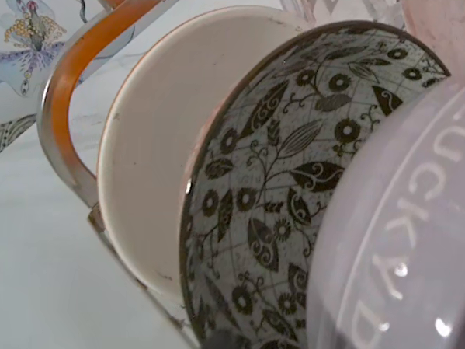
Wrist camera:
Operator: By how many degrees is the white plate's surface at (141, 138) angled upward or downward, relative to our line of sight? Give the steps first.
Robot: Normal (right, down, forward): [0.38, 0.22, -0.90]
Result: 10 degrees down
